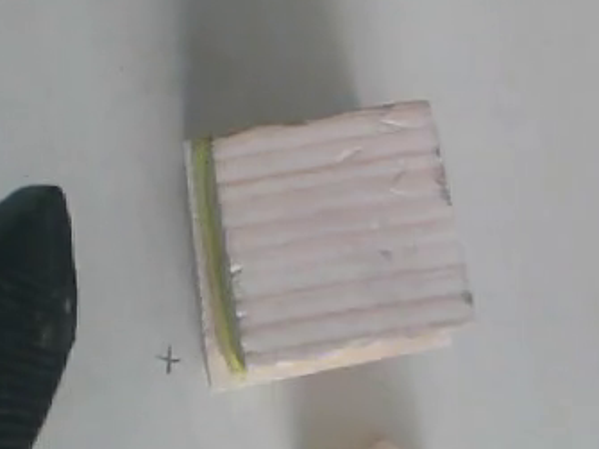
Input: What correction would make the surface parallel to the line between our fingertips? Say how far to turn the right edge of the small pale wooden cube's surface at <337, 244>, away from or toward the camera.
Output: Turn it toward the camera by 7 deg.
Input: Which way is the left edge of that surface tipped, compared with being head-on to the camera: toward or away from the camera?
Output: Toward the camera.
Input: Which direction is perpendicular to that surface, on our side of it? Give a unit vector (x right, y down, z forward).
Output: [0.10, -0.01, -0.99]
